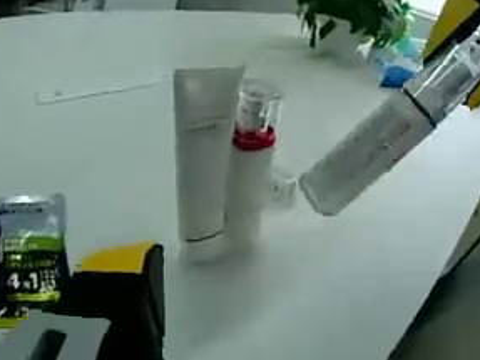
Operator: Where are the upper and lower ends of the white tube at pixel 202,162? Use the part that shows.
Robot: 210,62 and 202,261
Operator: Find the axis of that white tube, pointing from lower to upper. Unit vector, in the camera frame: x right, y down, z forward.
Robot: x=0.09, y=-0.82, z=-0.56
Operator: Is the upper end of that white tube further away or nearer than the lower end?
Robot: nearer
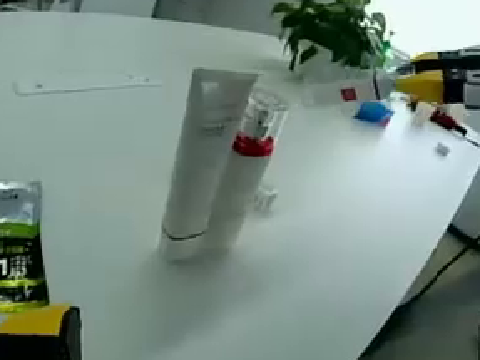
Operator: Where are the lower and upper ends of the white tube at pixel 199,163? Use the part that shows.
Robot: 175,261 and 228,66
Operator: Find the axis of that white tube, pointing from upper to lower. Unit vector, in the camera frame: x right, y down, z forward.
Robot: x=-0.28, y=0.82, z=0.49
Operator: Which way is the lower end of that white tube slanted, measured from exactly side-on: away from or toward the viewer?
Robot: away from the viewer
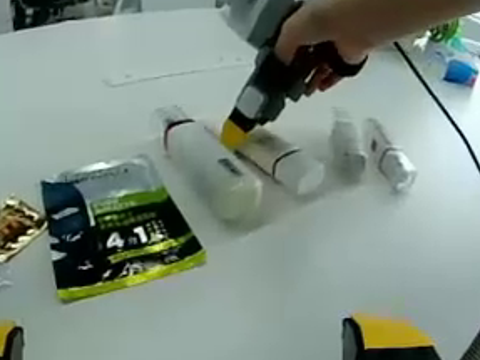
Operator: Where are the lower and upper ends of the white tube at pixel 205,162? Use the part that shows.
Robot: 250,216 and 159,108
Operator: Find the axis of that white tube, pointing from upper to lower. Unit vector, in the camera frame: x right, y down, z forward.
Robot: x=0.53, y=0.59, z=-0.60
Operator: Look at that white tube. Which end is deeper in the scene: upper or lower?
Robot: the upper end
